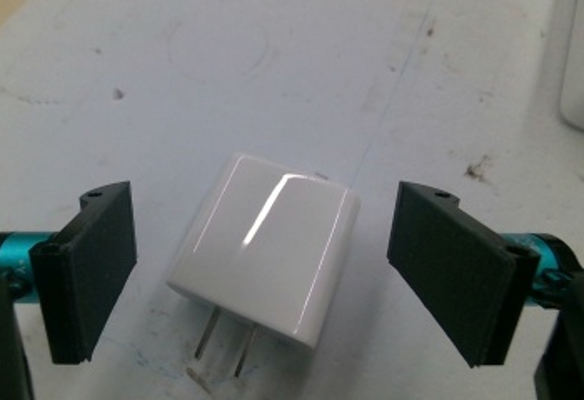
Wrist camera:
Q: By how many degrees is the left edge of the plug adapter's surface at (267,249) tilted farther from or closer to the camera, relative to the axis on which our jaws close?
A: 5 degrees farther from the camera
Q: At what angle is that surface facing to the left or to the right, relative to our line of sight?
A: 0 degrees
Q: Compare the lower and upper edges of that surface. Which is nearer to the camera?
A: The lower edge
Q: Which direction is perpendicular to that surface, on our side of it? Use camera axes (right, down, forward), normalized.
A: (0.06, -0.38, -0.92)
